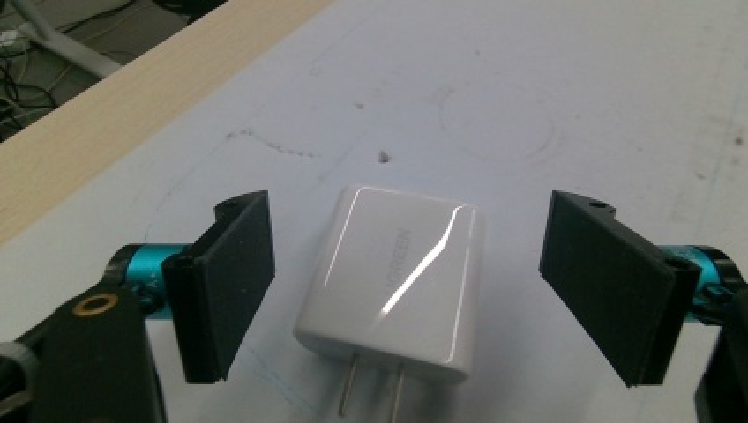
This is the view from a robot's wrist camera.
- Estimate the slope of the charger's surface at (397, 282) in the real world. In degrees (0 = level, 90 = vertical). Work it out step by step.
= Normal (right, down, forward): x=-0.02, y=-0.54, z=-0.84
Up: x=-0.02, y=-0.53, z=-0.85
Result: 1 deg
